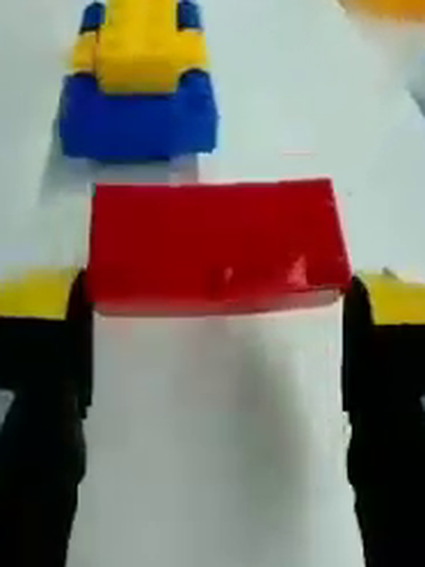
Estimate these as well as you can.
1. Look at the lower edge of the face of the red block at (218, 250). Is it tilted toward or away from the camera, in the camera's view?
Toward the camera.
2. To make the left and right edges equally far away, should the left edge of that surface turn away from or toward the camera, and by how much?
Turn it away from the camera by 2°.
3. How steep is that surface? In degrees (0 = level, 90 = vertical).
12°.
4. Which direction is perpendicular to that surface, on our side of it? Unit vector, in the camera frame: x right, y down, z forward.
[0.03, -0.29, -0.96]
